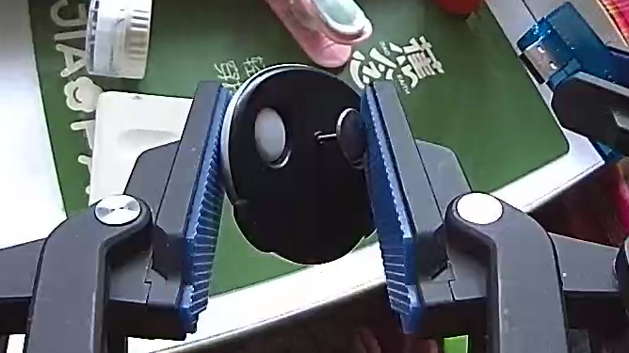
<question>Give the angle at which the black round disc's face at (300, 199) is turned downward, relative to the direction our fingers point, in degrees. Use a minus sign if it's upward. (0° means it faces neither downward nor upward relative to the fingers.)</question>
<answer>-24</answer>
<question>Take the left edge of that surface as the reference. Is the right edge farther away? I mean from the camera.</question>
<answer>Yes</answer>
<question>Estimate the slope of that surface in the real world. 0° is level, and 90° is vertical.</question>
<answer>34°</answer>
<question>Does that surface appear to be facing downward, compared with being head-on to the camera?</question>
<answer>Yes</answer>
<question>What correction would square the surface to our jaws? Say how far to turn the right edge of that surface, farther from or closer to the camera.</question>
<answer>Turn it closer to the camera by 25°</answer>
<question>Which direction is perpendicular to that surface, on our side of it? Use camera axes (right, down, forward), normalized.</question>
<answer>[0.48, 0.21, -0.85]</answer>
